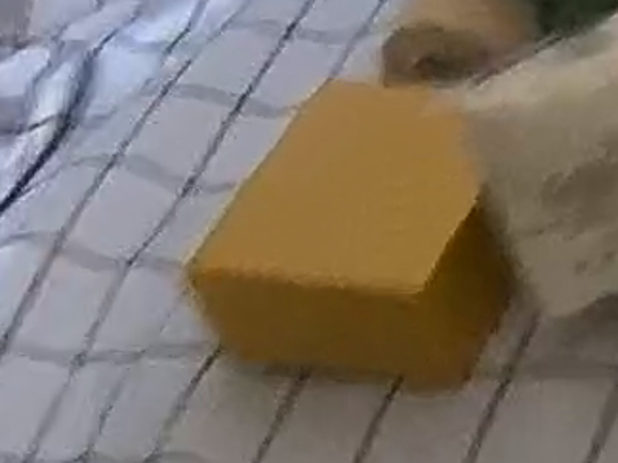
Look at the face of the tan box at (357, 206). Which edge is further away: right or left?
Left.

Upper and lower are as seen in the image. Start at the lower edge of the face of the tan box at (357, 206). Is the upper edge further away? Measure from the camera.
Yes.

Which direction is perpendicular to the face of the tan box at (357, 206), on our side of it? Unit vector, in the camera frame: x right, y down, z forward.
(-0.40, -0.72, -0.56)

